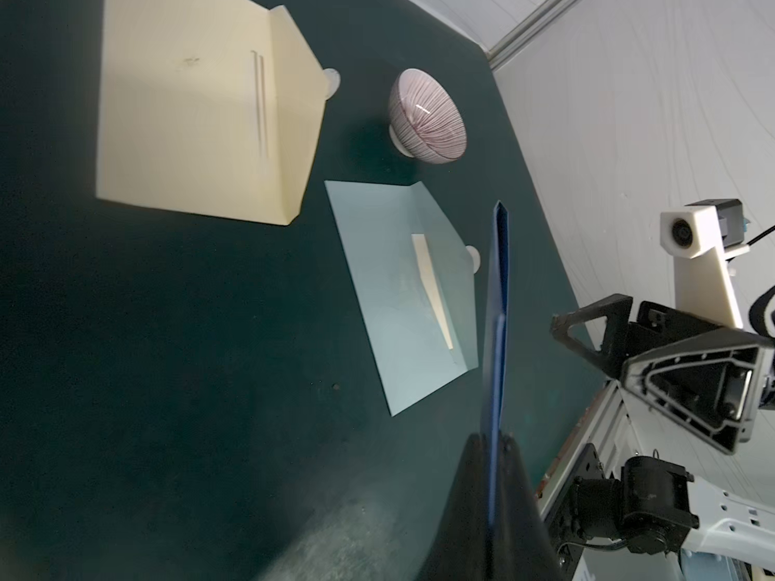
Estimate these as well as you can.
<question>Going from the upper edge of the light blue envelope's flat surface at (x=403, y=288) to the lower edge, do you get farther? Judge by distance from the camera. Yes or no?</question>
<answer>no</answer>
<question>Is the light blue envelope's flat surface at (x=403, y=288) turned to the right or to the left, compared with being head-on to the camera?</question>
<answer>right</answer>
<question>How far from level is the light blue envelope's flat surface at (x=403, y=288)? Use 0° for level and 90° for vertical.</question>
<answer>20 deg</answer>
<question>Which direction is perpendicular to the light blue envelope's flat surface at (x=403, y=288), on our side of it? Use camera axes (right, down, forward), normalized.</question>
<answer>[0.48, -0.22, -0.85]</answer>
